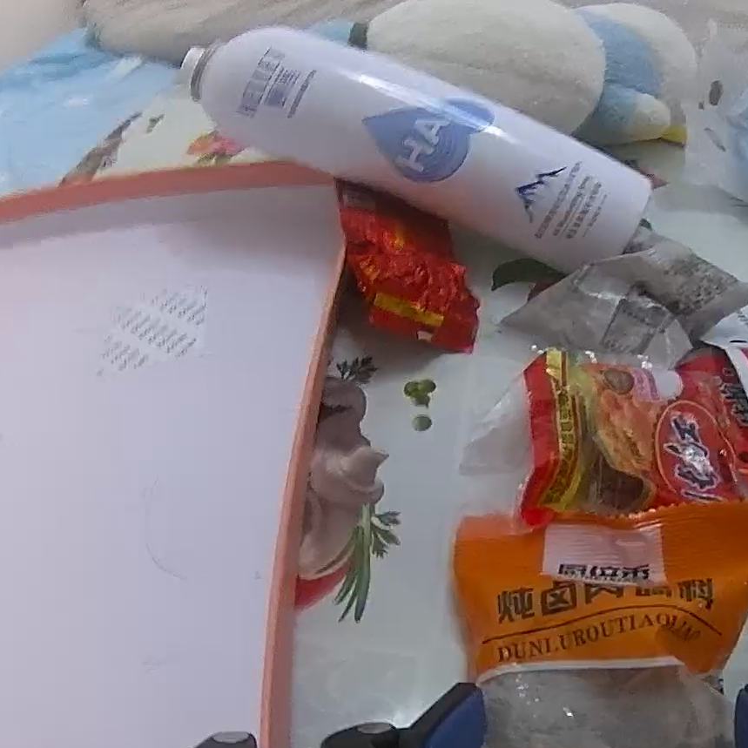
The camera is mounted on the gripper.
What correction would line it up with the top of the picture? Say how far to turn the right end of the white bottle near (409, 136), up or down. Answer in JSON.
{"turn": "up", "degrees": 23}
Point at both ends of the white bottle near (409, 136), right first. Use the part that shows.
(627, 243) and (184, 59)
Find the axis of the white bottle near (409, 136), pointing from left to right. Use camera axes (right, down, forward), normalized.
x=0.91, y=0.40, z=-0.05
